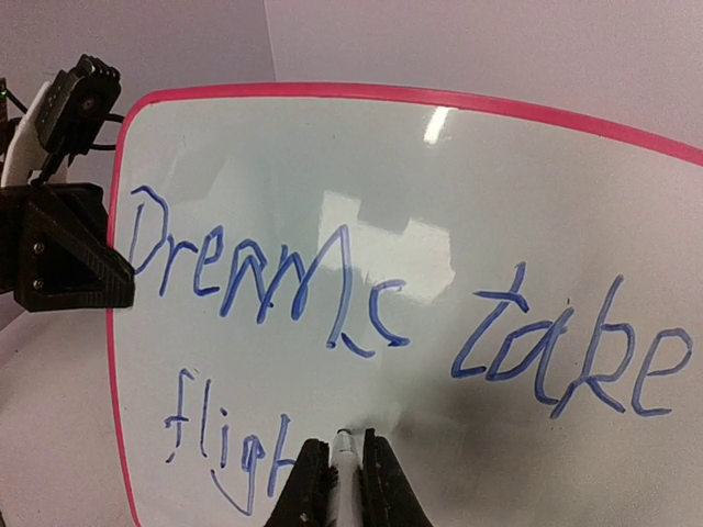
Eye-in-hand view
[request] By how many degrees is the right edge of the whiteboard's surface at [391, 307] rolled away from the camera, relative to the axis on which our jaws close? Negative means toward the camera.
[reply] -20
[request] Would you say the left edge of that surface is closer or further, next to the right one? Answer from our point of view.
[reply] further
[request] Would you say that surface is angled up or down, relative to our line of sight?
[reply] down
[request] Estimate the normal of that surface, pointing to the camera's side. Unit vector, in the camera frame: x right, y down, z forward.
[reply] (-0.33, 0.09, -0.94)
